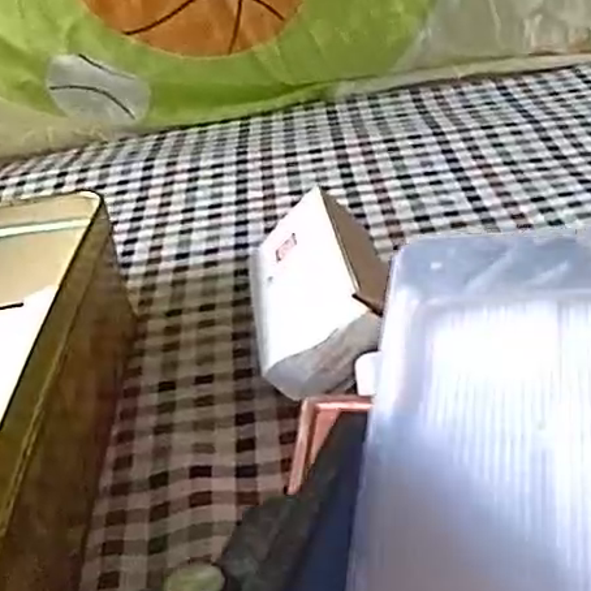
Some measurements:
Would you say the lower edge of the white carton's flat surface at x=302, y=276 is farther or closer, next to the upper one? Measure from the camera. Closer.
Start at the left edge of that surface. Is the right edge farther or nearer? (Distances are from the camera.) Nearer.
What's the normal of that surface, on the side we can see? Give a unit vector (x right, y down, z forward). x=-0.71, y=-0.54, z=-0.44
